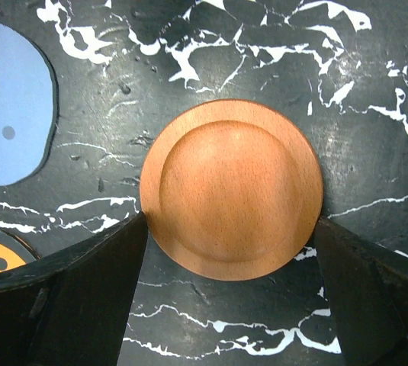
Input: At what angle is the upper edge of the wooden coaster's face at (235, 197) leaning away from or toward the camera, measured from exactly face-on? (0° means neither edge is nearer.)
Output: 14 deg toward the camera
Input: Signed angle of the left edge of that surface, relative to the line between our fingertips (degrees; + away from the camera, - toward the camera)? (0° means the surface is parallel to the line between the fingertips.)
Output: 5
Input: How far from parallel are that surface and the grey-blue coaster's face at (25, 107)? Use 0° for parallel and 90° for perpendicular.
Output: 3 deg
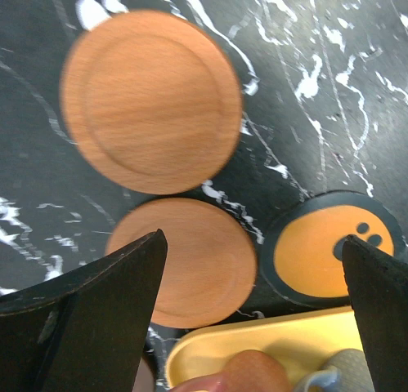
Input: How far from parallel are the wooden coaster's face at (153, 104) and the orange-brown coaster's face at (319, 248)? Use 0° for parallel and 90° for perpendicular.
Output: 1 deg
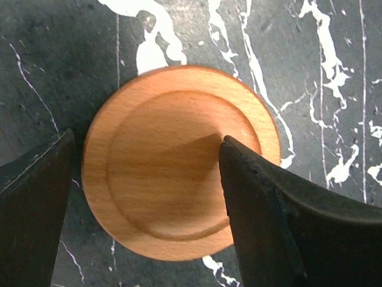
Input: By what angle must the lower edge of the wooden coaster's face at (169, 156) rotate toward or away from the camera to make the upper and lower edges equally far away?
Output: turn it 19 deg toward the camera
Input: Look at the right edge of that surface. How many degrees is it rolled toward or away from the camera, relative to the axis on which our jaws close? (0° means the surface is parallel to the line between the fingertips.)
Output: 7 deg away from the camera
